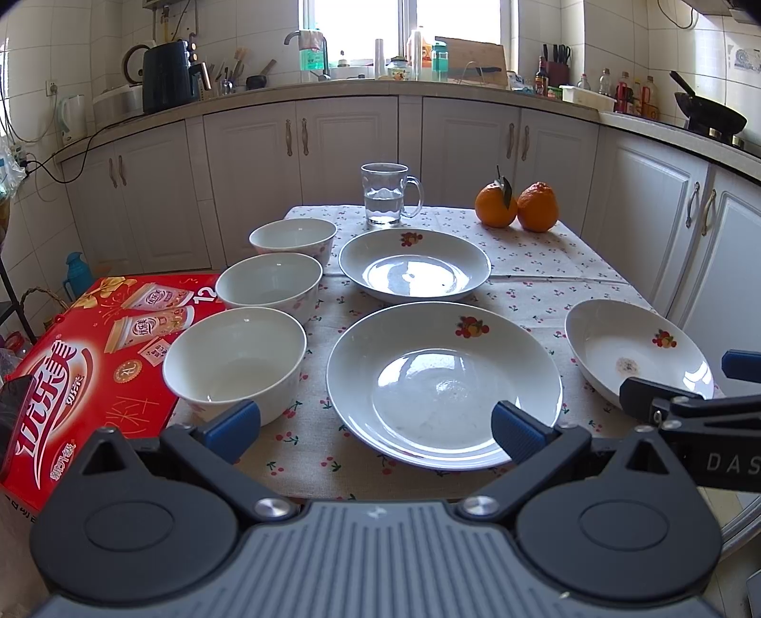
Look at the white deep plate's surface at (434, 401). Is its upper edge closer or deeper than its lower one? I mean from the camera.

deeper

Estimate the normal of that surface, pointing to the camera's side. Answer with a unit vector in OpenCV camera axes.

x=0.03, y=-0.84, z=-0.55

